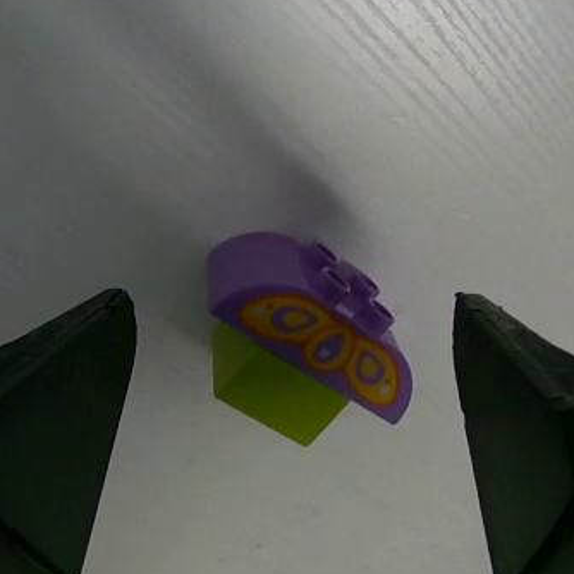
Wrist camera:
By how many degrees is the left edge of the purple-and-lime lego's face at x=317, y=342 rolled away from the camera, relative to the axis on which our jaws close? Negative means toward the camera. -10
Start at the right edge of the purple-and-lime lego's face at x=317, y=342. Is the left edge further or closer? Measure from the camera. closer
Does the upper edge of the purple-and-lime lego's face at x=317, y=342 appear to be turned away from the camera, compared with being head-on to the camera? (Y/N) N
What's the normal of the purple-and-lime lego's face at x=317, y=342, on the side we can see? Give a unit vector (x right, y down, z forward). [0.13, 0.43, -0.89]
